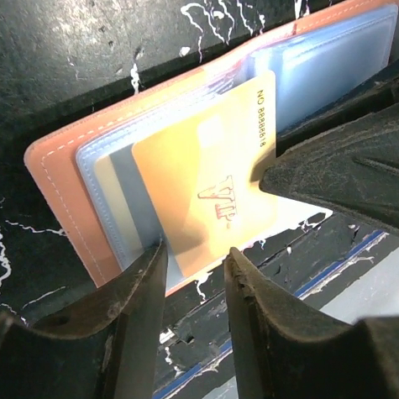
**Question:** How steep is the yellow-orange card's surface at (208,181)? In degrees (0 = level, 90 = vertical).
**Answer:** 4 degrees

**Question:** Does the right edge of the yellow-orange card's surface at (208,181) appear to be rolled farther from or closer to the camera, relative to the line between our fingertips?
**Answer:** farther

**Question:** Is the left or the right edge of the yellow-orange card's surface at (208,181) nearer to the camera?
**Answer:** left

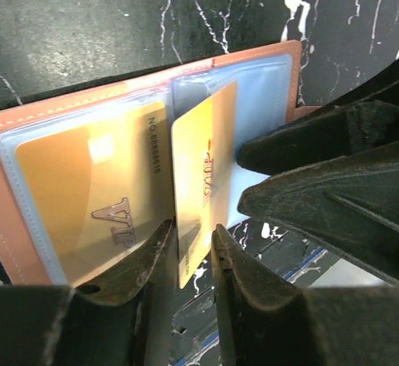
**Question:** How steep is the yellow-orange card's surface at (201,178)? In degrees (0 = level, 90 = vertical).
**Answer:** 18 degrees

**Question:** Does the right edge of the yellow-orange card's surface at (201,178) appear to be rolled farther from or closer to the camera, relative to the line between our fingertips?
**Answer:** farther

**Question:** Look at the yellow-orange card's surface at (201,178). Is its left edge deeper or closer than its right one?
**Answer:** closer

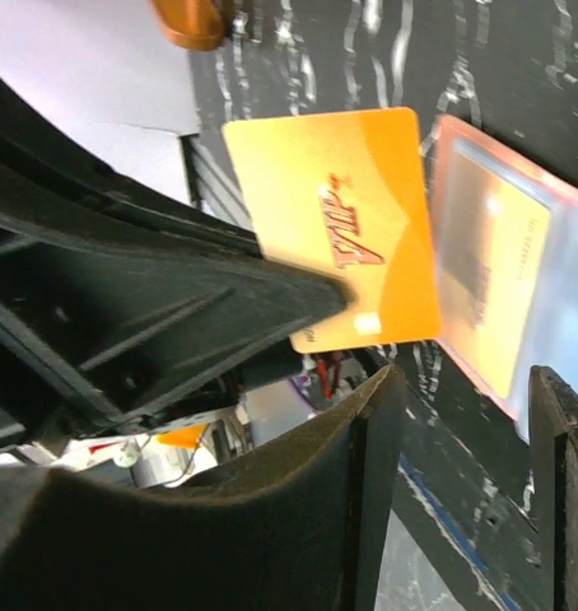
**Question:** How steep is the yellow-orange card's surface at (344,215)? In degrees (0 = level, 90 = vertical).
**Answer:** 60 degrees

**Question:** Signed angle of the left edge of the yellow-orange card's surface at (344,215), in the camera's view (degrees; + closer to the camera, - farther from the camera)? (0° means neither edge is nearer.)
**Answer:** -6

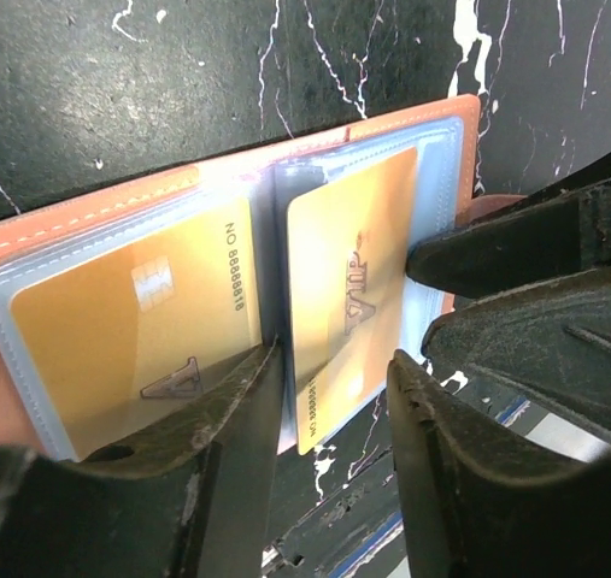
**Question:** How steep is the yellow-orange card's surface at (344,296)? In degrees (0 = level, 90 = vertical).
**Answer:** 4 degrees

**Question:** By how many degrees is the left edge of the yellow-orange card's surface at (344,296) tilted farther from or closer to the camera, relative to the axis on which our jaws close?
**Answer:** closer by 46 degrees

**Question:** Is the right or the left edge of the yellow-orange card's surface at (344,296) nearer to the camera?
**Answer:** left

